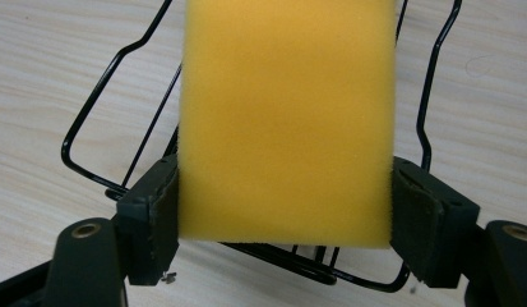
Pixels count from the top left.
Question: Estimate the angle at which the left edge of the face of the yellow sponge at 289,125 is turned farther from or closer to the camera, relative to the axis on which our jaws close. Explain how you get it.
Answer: Normal (right, down, forward): x=0.02, y=0.02, z=-1.00
Line between the fingertips: x=1.00, y=0.01, z=0.03
Result: 1° farther from the camera

